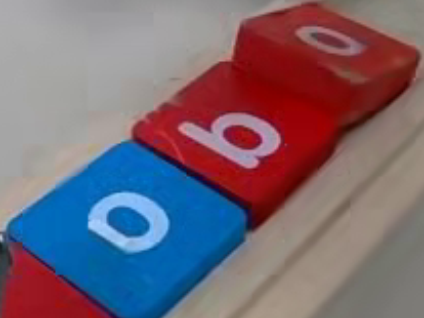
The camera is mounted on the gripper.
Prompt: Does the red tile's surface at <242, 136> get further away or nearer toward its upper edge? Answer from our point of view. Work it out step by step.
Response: Normal (right, down, forward): (0.06, -0.74, -0.67)
Result: further away

